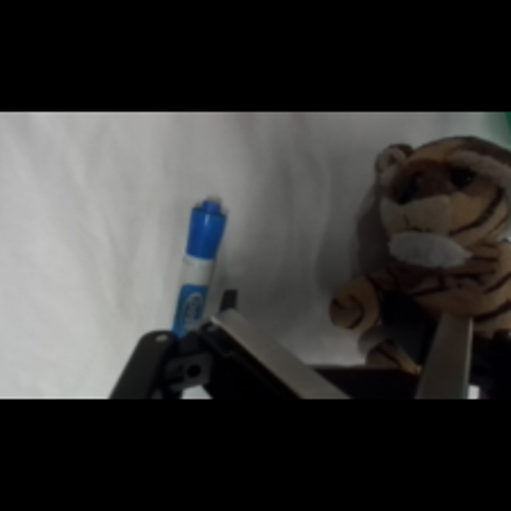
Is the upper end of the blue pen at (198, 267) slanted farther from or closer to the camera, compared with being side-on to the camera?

closer

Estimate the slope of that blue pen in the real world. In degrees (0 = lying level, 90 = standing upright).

0 degrees

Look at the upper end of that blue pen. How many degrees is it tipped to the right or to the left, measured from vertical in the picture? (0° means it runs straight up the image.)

right by 12 degrees

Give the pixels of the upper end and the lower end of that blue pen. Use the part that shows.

(211, 201) and (183, 337)

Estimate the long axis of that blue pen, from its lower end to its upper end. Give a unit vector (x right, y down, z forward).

(0.24, -0.94, -0.22)

